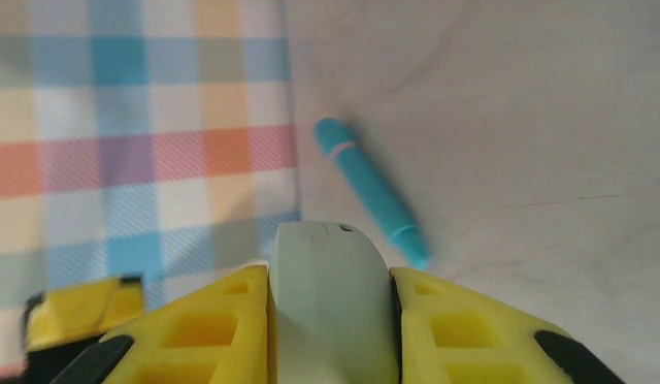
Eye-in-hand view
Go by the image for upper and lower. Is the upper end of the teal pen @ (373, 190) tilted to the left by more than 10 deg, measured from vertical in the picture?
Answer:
yep
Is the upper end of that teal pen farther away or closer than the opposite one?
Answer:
farther away
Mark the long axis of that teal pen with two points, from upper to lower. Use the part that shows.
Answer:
(323, 118) and (426, 267)
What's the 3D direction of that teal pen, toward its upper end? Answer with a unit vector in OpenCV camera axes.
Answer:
[-0.38, -0.67, 0.64]
